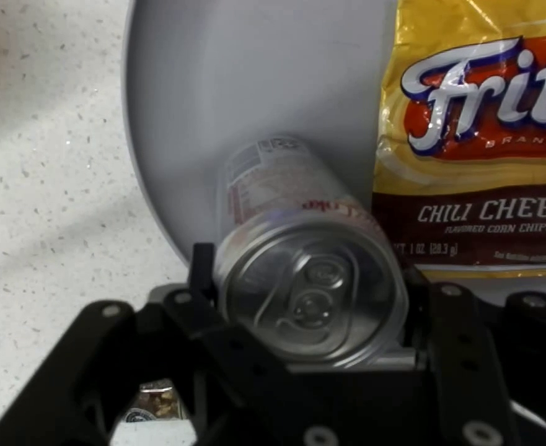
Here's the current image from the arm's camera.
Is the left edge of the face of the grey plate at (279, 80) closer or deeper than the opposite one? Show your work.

Normal (right, down, forward): (0.13, 0.33, -0.94)
Result: Closer

